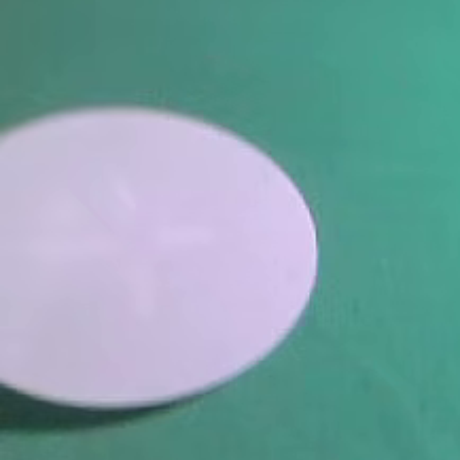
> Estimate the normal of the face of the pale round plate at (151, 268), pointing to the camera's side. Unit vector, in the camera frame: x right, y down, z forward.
[0.08, -0.59, -0.80]
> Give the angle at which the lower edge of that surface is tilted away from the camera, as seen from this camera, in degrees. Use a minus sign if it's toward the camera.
-35
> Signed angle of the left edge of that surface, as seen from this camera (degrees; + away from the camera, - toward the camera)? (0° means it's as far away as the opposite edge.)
-2
